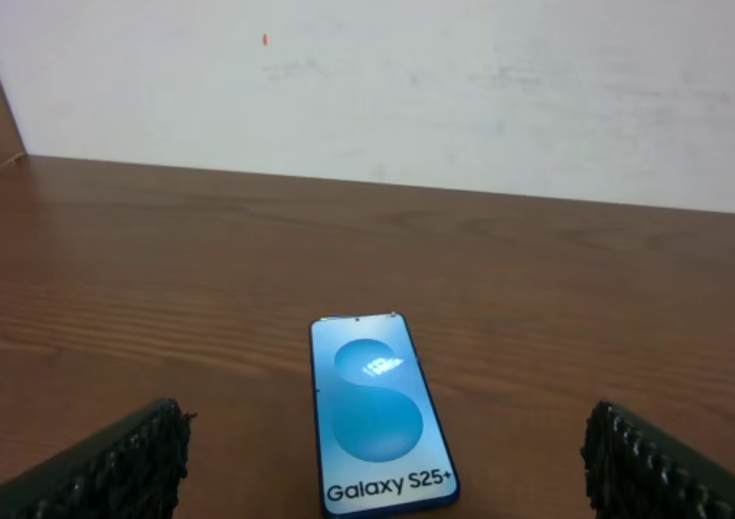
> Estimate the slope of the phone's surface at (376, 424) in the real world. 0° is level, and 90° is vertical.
1 deg
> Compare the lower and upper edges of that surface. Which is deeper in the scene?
upper
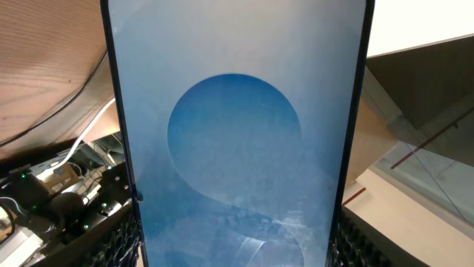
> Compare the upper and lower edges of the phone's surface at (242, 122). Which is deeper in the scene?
lower
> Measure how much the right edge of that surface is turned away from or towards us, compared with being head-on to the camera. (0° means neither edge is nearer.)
towards by 1 deg
